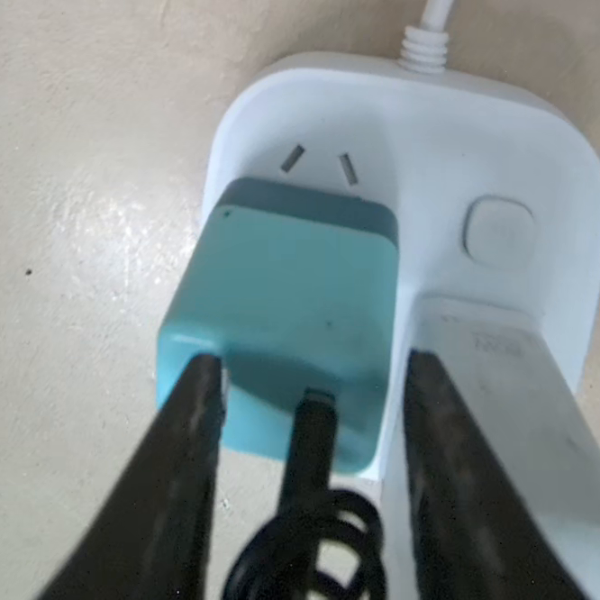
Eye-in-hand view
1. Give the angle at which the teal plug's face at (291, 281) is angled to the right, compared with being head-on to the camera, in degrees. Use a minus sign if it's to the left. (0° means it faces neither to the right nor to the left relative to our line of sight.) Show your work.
Normal (right, down, forward): (0.09, -0.69, -0.72)
Result: 7
